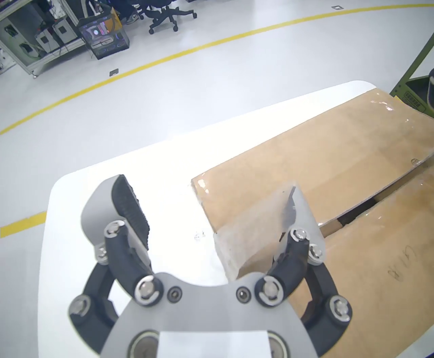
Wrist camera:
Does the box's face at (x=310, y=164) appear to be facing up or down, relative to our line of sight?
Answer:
Up.
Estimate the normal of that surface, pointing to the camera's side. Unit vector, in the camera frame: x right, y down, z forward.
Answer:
x=-0.17, y=-0.48, z=-0.86
